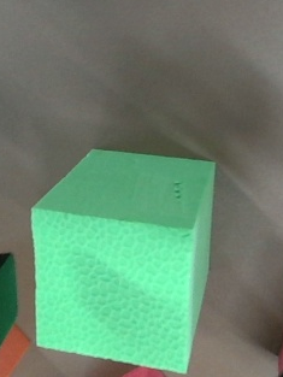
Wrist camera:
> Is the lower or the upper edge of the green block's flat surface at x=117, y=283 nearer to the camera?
Upper.
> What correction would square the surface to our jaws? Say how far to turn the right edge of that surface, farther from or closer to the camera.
Turn it 9 degrees farther from the camera.
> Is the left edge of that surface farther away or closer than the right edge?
Farther away.
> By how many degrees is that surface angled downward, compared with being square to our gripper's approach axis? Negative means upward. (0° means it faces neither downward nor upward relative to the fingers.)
2
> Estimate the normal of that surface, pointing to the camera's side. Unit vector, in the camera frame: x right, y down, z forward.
[-0.24, 0.35, -0.90]
